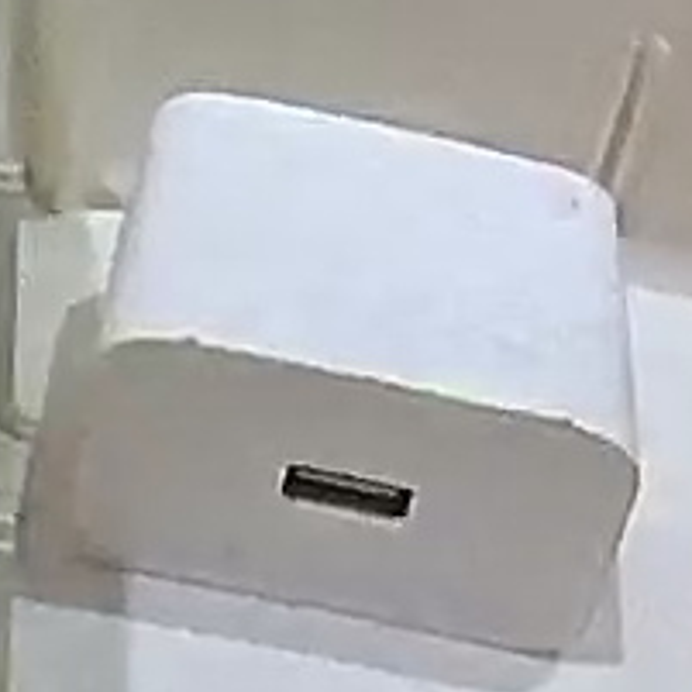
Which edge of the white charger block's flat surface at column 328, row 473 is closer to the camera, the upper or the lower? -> Upper
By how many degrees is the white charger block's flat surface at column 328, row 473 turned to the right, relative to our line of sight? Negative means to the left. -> -3
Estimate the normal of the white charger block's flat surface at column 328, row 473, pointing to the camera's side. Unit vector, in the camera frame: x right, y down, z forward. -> x=-0.03, y=0.50, z=-0.86
